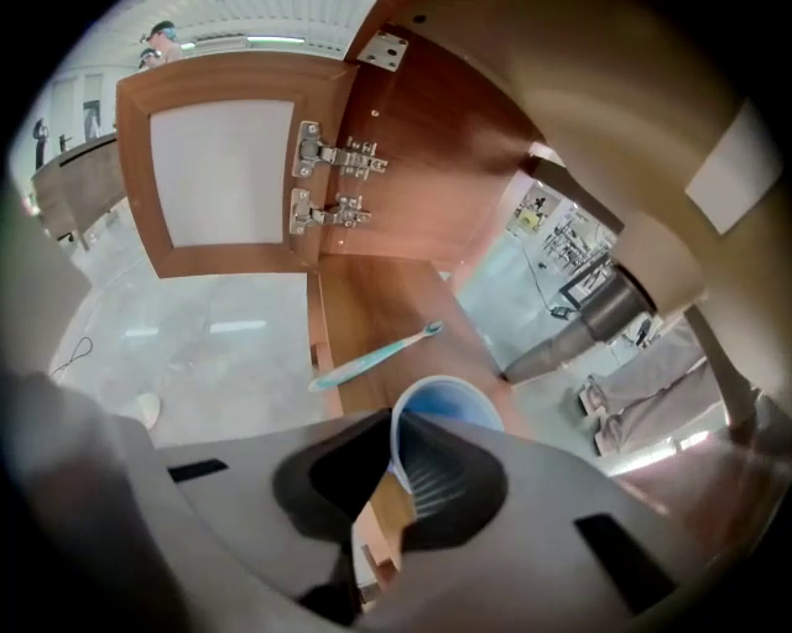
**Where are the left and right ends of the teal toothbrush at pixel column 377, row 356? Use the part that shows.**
column 308, row 389 and column 442, row 323

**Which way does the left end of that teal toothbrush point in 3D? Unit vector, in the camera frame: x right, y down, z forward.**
(-0.76, 0.28, -0.59)

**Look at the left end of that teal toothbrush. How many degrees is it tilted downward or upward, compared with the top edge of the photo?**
Down by 26°.

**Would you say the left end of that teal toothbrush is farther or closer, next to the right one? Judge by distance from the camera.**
Closer.

